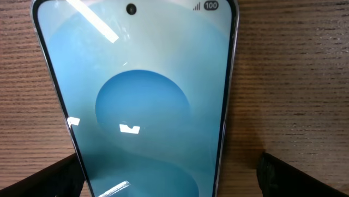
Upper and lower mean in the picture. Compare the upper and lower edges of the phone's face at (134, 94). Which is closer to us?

the upper edge

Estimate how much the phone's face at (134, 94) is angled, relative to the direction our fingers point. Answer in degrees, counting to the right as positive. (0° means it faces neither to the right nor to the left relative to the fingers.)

0

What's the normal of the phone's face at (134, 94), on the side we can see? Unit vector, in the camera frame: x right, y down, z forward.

(0.00, 0.40, -0.92)

